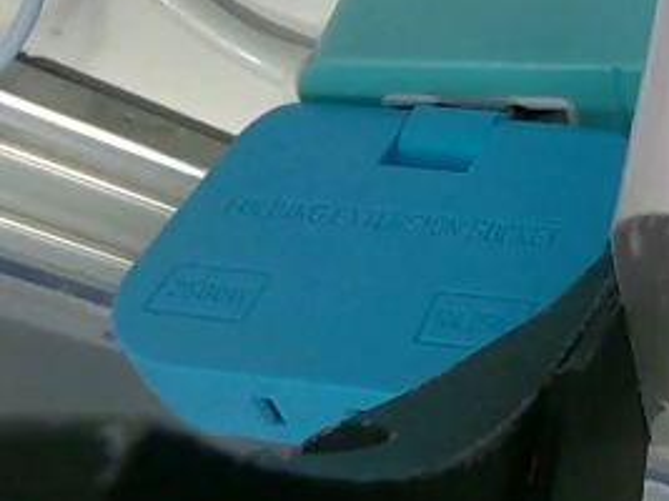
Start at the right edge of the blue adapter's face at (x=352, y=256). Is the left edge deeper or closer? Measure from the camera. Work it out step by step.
Normal (right, down, forward): (-0.31, -0.56, -0.77)
Result: Deeper.

